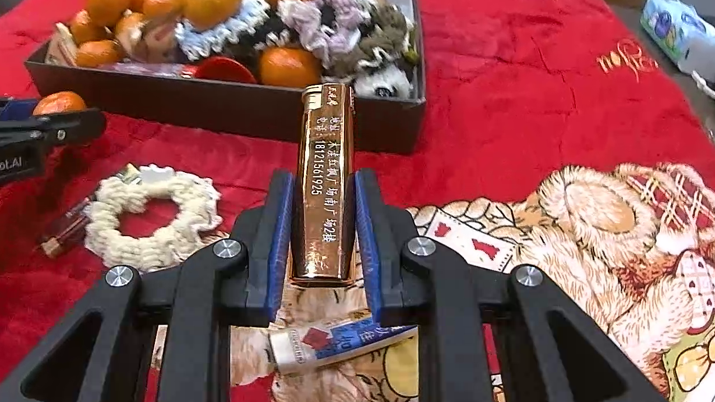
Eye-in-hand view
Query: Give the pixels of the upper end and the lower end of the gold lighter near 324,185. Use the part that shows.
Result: 328,82 and 320,287
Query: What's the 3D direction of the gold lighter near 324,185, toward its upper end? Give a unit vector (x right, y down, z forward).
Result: [-0.02, -0.90, 0.45]
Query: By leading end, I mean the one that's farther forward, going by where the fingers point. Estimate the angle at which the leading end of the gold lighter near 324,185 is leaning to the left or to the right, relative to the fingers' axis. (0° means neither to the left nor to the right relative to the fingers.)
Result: 2° right.
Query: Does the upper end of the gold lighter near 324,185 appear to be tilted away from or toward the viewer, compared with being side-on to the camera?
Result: Away.
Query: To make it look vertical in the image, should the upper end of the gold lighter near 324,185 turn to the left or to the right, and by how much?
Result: Turn it 2° left.
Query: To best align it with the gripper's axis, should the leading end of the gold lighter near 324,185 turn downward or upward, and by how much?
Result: Turn it 31° down.
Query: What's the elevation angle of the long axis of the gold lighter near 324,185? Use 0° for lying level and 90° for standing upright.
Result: 9°.
